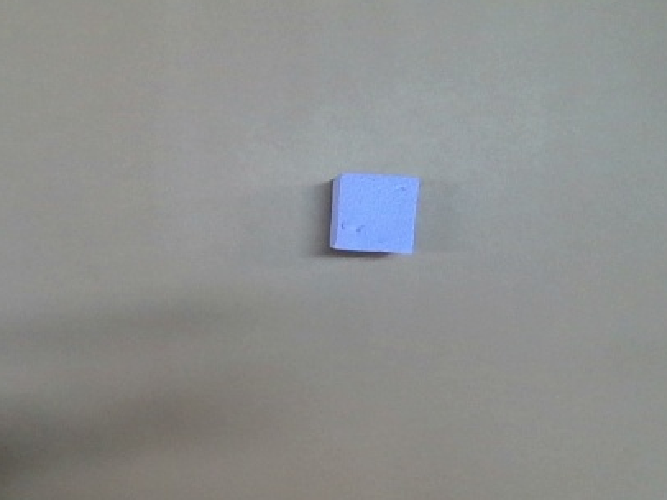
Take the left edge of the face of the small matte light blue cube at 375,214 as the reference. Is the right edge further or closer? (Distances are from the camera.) Further.
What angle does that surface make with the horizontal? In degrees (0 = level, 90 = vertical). 1°.
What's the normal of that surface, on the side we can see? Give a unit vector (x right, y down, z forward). (0.09, 0.02, -1.00)
